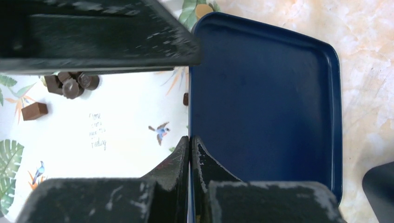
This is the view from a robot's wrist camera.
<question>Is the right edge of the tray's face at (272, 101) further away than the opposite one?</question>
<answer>yes</answer>
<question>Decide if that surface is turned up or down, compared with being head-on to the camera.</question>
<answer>up</answer>
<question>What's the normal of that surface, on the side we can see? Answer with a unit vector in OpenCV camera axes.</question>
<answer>[0.42, -0.08, -0.90]</answer>
